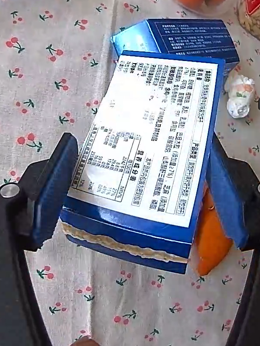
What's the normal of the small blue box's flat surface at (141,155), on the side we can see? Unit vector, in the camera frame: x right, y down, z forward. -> (-0.22, -0.35, -0.91)
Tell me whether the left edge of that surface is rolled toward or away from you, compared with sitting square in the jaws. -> away
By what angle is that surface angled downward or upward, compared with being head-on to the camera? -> up by 25 degrees
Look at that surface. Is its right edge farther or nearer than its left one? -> nearer
